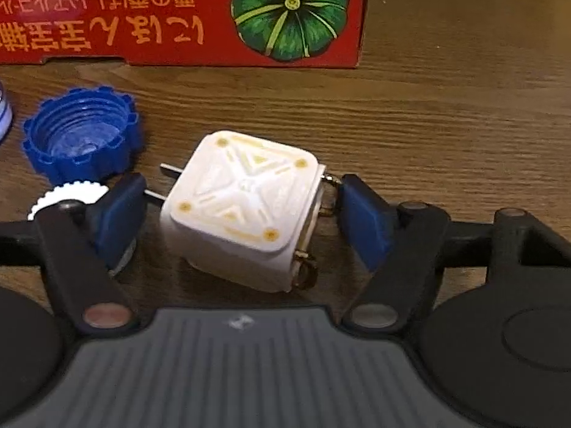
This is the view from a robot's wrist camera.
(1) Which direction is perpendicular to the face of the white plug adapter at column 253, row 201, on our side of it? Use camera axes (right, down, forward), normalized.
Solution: (0.01, -0.46, -0.89)
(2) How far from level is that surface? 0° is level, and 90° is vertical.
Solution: 11 degrees
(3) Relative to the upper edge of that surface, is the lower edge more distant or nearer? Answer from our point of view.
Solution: Nearer
